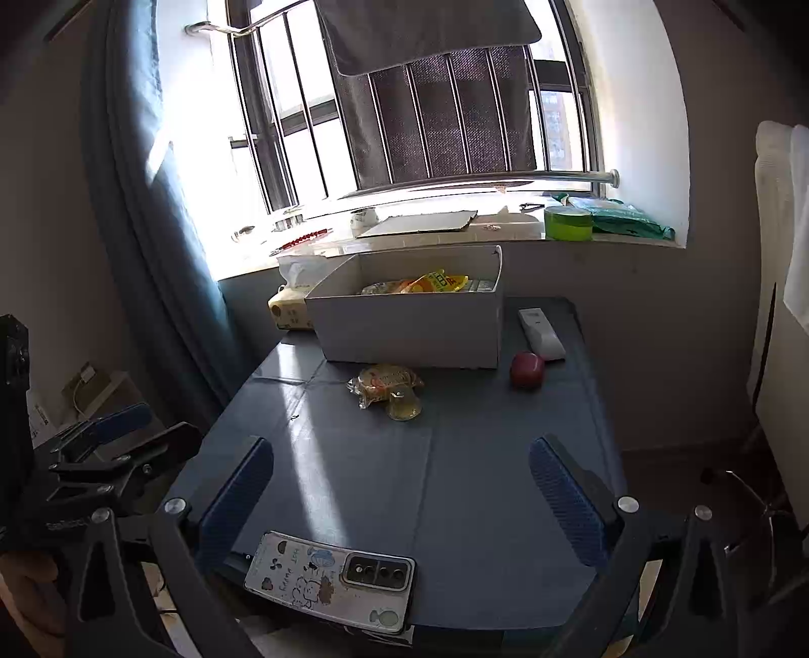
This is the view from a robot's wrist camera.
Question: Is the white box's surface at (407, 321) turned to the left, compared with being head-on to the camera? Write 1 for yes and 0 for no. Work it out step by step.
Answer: Normal (right, down, forward): [-0.29, 0.52, -0.80]
Result: 1

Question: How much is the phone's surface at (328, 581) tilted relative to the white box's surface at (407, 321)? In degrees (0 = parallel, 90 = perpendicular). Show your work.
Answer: Normal (right, down, forward): [-0.17, -0.84, -0.52]
Other normal: [-0.29, 0.52, -0.80]
Result: 88 degrees

